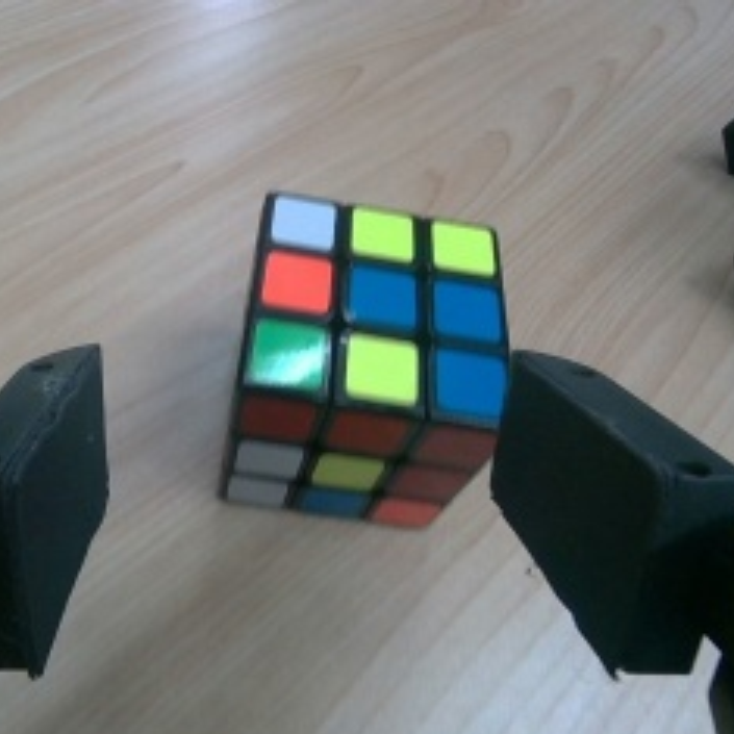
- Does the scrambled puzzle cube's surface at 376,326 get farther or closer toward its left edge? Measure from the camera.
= Closer
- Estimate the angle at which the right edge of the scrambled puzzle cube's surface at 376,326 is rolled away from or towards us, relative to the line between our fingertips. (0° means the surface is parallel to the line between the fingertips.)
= 6° away from us
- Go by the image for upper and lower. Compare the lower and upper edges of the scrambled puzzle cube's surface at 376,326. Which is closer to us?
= The lower edge
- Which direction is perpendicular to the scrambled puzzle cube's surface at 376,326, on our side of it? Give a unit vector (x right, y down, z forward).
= [0.25, -0.53, -0.81]
